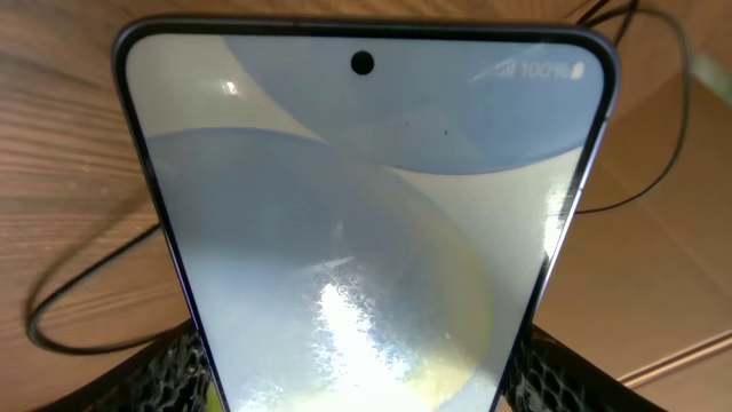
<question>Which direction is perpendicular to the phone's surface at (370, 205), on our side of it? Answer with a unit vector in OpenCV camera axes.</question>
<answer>x=-0.05, y=0.50, z=-0.87</answer>
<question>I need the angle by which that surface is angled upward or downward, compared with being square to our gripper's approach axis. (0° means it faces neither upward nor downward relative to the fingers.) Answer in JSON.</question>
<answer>{"direction": "down", "degrees": 4}</answer>
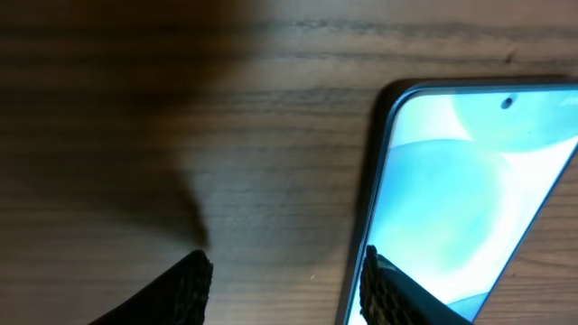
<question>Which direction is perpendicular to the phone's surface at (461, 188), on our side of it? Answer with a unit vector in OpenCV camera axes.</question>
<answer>x=0.18, y=0.48, z=-0.86</answer>
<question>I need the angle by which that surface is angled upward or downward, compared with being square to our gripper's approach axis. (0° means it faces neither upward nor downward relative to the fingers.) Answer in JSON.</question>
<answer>{"direction": "down", "degrees": 3}</answer>
